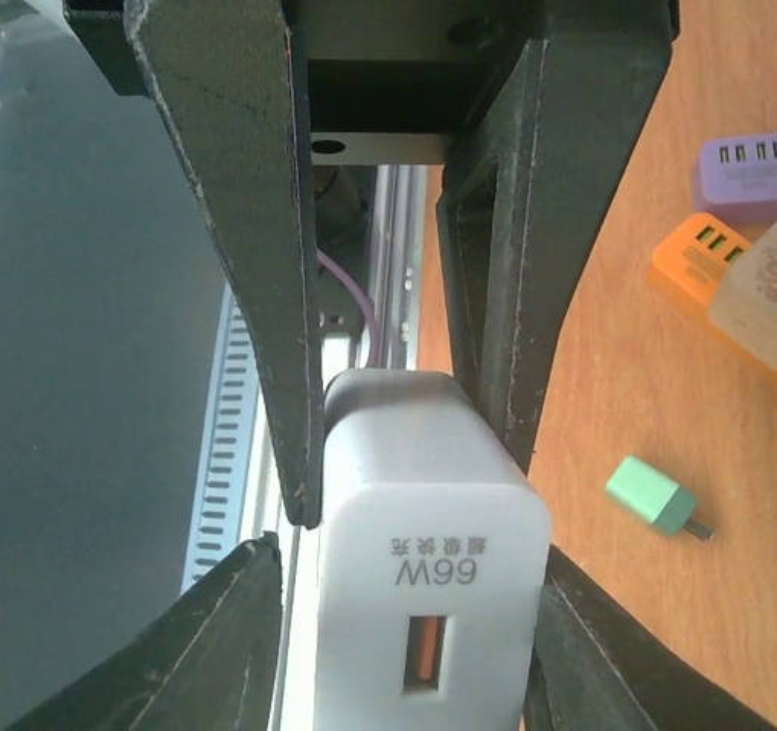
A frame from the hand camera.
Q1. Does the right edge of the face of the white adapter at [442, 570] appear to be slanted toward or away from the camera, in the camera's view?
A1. Away from the camera

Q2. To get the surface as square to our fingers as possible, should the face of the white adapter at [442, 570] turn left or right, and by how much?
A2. Turn it left by 6 degrees

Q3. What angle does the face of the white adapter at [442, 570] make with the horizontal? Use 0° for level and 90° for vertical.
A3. 38 degrees

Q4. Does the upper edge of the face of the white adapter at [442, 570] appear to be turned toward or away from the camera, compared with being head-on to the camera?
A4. Toward the camera

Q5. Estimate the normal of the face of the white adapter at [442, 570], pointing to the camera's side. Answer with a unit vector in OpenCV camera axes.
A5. [0.09, 0.25, -0.96]

